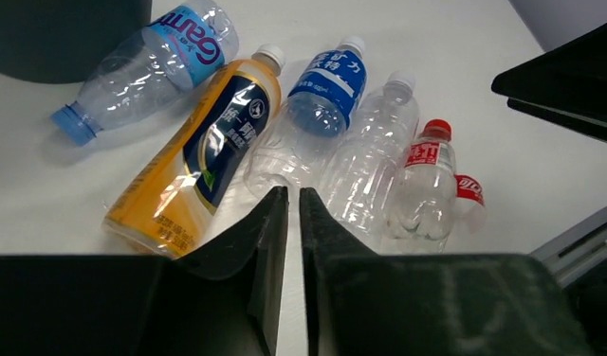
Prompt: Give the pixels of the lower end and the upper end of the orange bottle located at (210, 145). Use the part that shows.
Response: (142, 250) and (274, 46)

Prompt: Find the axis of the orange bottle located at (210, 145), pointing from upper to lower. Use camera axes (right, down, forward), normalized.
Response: [-0.36, 0.80, -0.47]

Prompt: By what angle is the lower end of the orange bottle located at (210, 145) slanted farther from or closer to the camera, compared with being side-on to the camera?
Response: 29 deg closer

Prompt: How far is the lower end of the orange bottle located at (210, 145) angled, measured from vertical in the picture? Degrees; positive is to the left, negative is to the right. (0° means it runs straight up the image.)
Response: 33

